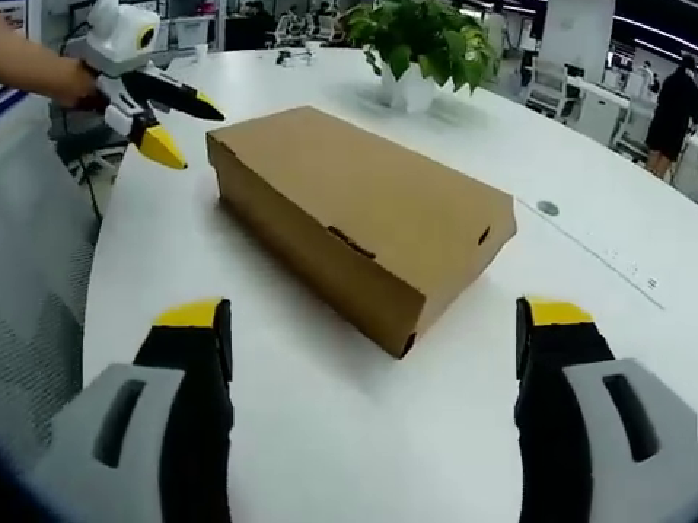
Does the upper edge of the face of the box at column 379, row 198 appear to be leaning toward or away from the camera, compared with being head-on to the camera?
Away
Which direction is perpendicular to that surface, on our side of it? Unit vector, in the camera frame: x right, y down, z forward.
(0.06, -0.69, -0.72)
